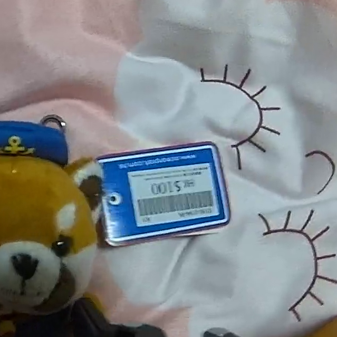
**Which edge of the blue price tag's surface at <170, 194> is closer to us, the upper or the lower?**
Lower.

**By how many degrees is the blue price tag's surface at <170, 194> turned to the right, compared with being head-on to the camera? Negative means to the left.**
11

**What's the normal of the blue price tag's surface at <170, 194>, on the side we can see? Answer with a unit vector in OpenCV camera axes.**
[0.17, -0.22, -0.96]

